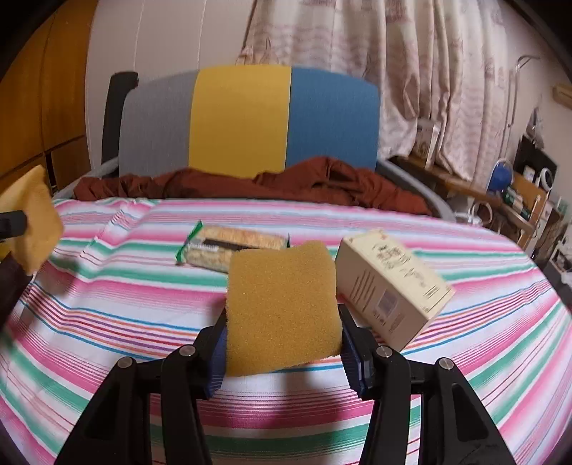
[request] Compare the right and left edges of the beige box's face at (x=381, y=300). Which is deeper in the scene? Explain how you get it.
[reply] Normal (right, down, forward): (-0.87, 0.19, -0.46)
Result: left
